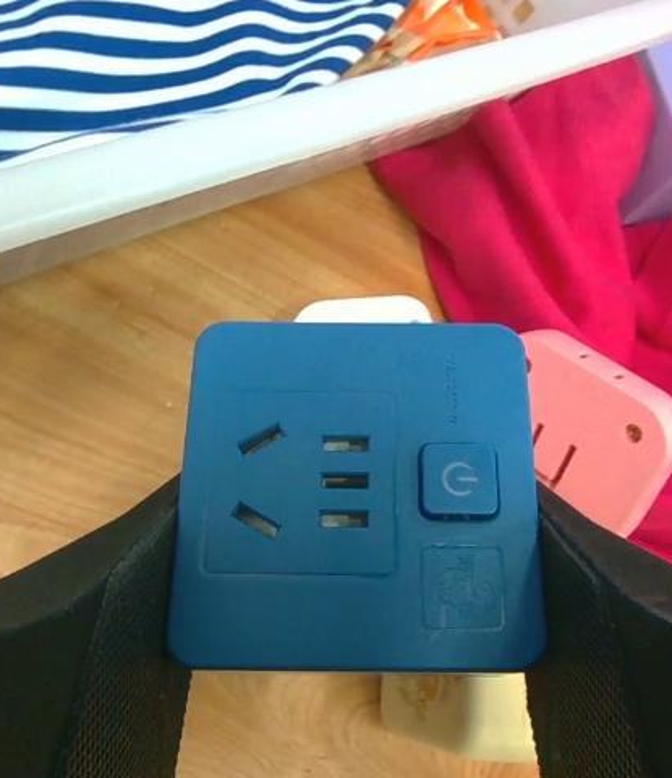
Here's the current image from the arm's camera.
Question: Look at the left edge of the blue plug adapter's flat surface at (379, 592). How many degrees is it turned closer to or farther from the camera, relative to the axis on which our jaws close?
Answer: 0°.

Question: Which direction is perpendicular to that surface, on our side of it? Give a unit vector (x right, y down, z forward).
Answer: x=-0.04, y=-0.39, z=-0.92

